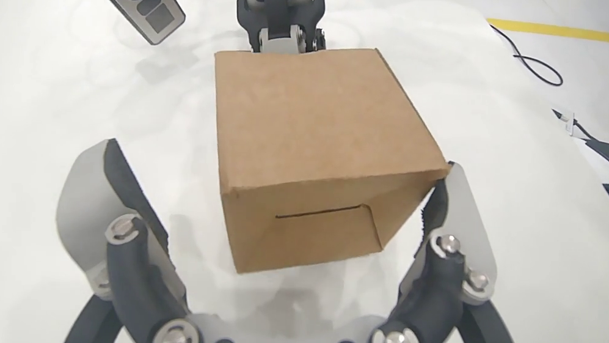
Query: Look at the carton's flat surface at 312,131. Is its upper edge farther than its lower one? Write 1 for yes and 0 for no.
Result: 1
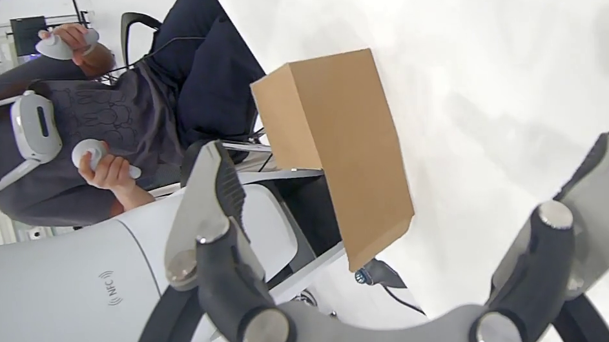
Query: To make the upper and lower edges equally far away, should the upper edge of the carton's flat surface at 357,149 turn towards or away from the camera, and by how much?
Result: turn it 1° away from the camera
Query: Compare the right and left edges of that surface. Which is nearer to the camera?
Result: left
